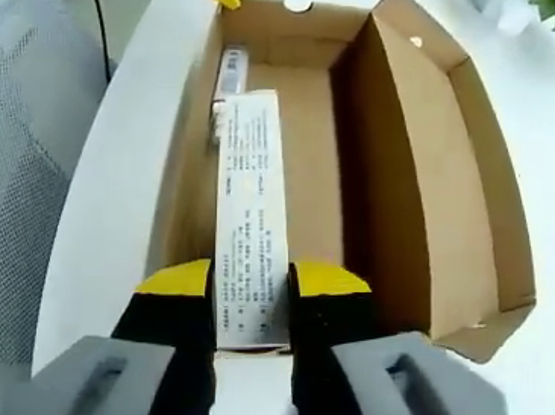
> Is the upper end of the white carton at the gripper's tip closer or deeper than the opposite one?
Deeper
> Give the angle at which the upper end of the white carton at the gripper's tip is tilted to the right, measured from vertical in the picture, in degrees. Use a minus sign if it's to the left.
0
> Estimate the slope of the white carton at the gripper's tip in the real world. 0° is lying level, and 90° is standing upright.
2°
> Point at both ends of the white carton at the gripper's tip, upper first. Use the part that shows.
(251,91) and (252,349)
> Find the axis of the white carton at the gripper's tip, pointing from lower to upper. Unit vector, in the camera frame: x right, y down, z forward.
x=-0.04, y=-0.95, z=0.31
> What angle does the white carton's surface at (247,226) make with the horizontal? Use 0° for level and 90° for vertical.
3°
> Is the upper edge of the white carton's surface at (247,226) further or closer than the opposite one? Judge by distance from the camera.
Further
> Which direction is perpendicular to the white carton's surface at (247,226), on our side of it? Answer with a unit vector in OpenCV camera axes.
x=0.07, y=-0.32, z=-0.95
